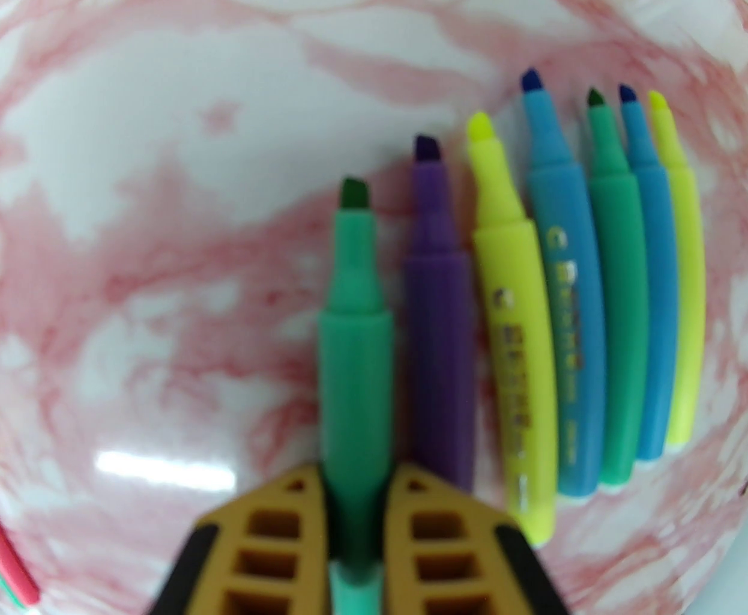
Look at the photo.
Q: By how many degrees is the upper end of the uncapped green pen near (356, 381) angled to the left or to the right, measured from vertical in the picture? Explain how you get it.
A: Ends: upper (356, 178); lower (357, 576)
Result: 0 degrees
